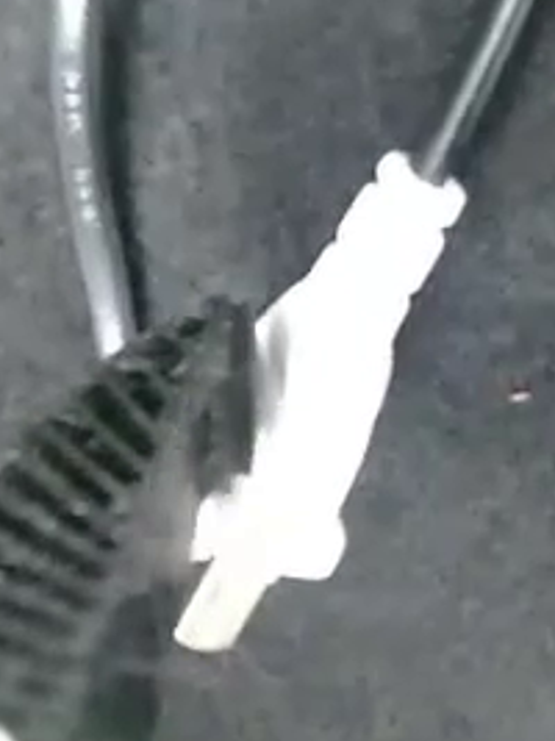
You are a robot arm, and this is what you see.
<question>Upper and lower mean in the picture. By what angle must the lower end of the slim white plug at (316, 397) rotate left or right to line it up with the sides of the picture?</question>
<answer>turn it 22 degrees right</answer>
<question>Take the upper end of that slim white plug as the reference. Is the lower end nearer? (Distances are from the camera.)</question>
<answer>no</answer>
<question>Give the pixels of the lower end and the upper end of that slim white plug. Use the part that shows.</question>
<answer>(209, 656) and (414, 157)</answer>
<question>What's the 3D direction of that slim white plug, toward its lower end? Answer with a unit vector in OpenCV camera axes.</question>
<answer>[-0.38, 0.91, 0.14]</answer>
